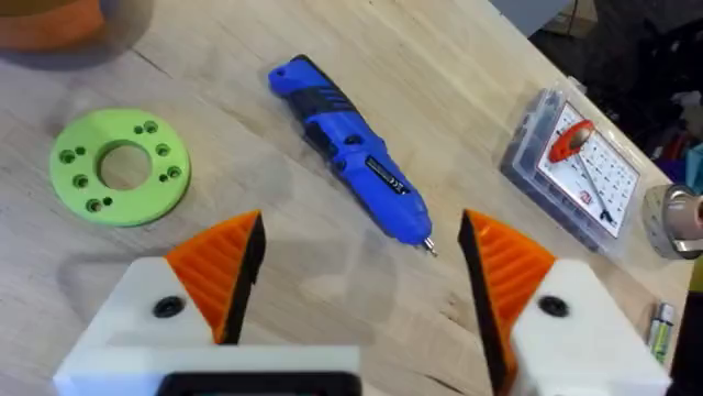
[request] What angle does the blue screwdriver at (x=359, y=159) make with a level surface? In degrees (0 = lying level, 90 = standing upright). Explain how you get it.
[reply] Ends: upper (x=284, y=59); lower (x=432, y=255)
Axis, lower to upper (right, down, forward): [-0.60, -0.79, -0.10]
Up: [0.39, -0.12, -0.91]
Result: 3 deg
